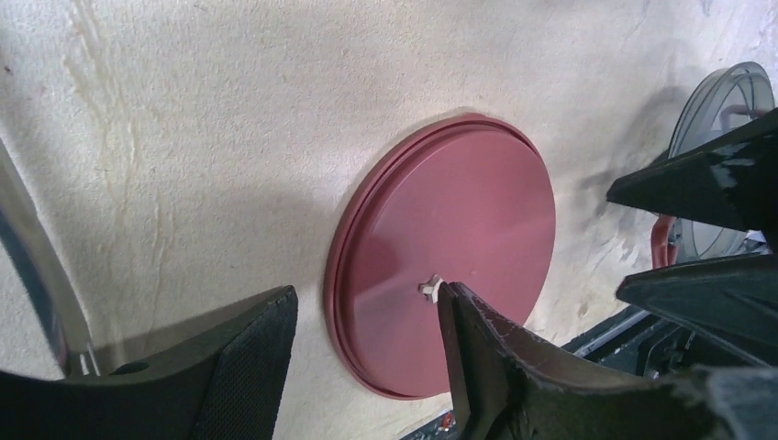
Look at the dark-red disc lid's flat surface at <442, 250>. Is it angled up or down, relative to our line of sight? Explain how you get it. Normal (right, down, forward): x=0.55, y=0.26, z=-0.79
Result: Down
